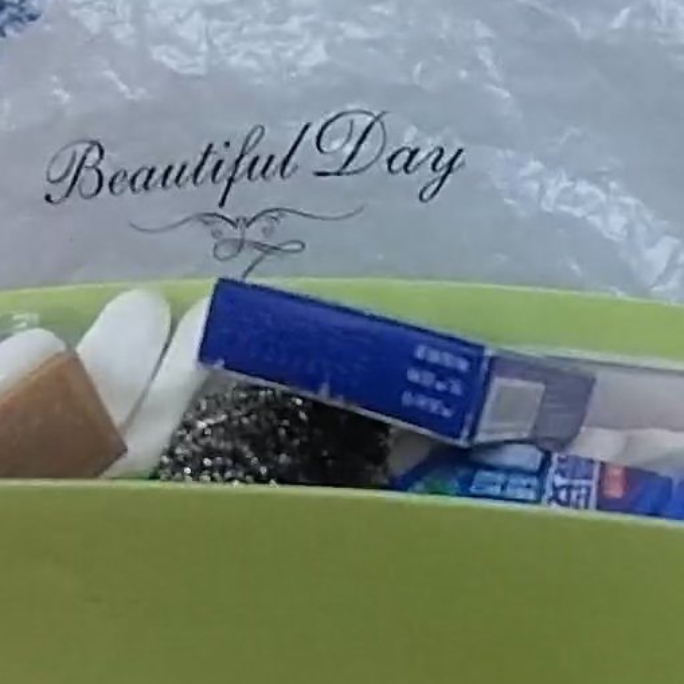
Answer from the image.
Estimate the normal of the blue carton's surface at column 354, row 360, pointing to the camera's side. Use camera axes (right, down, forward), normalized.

[-0.39, -0.08, -0.92]

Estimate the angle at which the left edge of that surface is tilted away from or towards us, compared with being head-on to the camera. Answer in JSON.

{"direction": "away", "degrees": 22}

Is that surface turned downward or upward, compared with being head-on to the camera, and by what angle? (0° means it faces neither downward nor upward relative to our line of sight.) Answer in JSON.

{"direction": "up", "degrees": 4}

